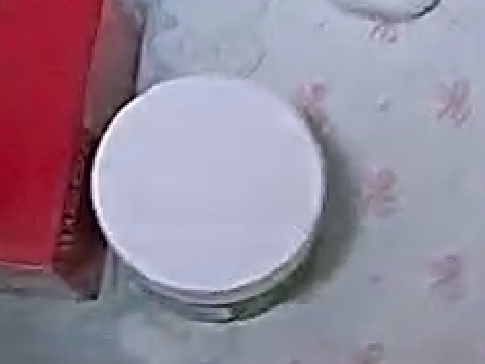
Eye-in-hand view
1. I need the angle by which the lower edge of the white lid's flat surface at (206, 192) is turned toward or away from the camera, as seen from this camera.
Toward by 9 deg.
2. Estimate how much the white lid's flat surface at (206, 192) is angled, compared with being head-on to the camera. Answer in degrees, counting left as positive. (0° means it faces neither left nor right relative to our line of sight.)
7
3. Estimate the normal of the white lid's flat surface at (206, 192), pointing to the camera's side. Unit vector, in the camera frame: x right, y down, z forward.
x=-0.09, y=-0.16, z=-0.98
